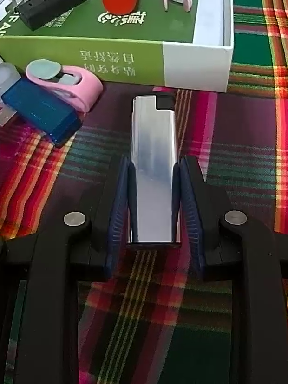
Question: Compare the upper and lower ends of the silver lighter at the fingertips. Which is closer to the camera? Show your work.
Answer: Ends: lower (154, 248); upper (154, 93)
Axis, upper to lower (right, down, forward): [-0.02, 0.97, -0.26]
Result: the lower end

